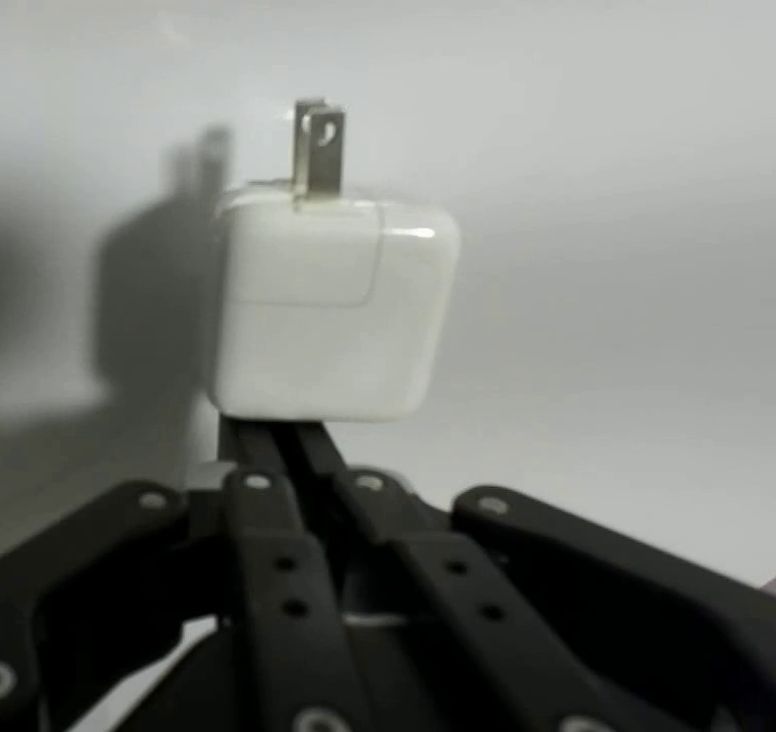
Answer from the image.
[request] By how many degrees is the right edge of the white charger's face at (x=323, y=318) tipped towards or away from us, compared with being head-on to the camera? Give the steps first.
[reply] Normal (right, down, forward): [0.27, 0.46, -0.84]
Result: away by 13 degrees
